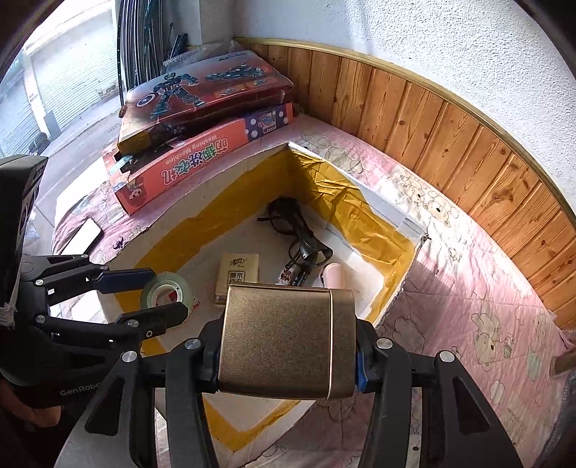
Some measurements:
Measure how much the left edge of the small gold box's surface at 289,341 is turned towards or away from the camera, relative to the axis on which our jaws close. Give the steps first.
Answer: Normal (right, down, forward): x=0.00, y=-0.58, z=-0.81
Line between the fingertips: x=1.00, y=0.00, z=0.00
Result: 0 degrees
